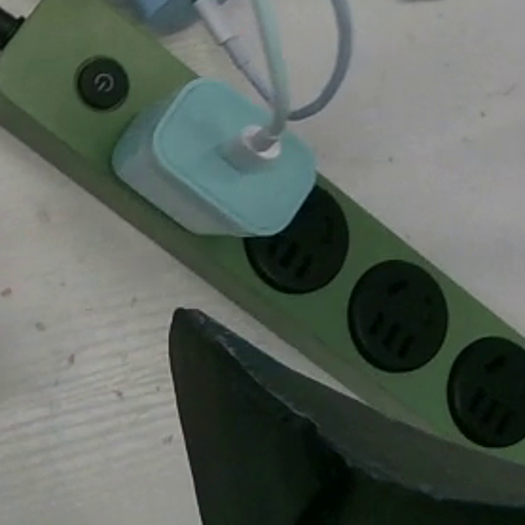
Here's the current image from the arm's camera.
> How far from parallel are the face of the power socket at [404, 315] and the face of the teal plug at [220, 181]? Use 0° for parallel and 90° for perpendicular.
3 deg
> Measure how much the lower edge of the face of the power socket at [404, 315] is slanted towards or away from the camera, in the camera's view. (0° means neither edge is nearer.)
Away by 4 deg
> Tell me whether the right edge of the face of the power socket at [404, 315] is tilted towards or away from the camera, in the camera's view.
Away
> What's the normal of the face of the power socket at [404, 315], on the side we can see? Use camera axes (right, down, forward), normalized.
(0.47, 0.00, -0.88)
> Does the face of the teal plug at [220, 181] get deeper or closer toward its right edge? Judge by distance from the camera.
Deeper
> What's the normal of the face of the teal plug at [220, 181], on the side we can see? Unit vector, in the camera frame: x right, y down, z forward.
(0.42, -0.02, -0.91)
